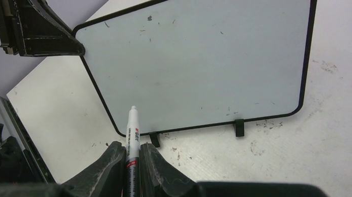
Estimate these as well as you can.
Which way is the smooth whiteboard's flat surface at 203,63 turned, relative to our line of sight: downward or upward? Downward.
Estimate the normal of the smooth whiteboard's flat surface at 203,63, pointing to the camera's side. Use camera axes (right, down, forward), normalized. [-0.04, 0.56, -0.83]
